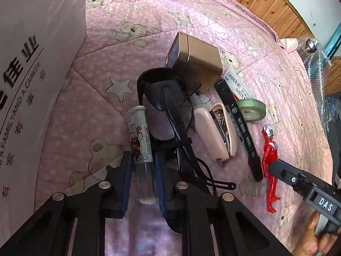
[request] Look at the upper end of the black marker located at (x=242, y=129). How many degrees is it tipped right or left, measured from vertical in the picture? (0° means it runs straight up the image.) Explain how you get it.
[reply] Ends: upper (x=218, y=80); lower (x=260, y=181)
Result: 22° left
